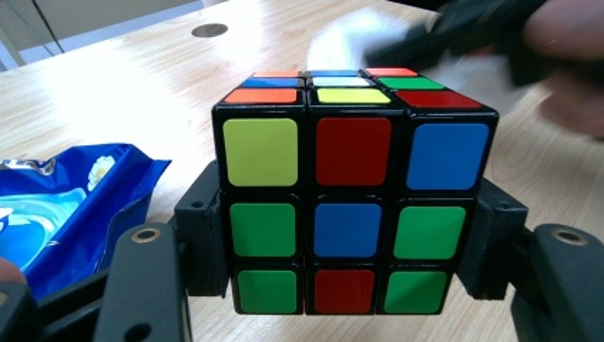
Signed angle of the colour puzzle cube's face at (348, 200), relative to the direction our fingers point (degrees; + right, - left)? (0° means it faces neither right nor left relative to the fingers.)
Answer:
-2
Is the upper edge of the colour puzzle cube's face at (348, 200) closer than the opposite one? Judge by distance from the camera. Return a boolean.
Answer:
true
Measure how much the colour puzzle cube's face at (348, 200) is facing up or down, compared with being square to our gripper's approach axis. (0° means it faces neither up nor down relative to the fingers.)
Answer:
down by 4°
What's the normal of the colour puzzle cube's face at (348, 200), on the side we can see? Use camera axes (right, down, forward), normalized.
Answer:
[-0.03, 0.36, -0.93]
